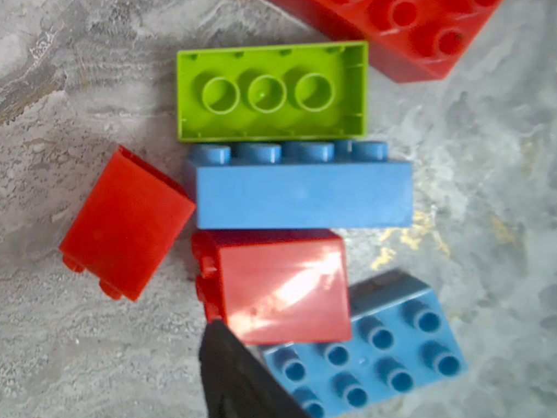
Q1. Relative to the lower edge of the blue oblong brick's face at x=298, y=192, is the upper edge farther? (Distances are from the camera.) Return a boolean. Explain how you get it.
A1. Normal (right, down, forward): [0.35, 0.25, -0.90]
Result: False

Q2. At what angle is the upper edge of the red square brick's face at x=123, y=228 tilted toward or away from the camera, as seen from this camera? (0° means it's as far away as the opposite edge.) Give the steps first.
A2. Normal (right, down, forward): [0.35, 0.23, -0.91]
Result: Toward the camera by 17 degrees.

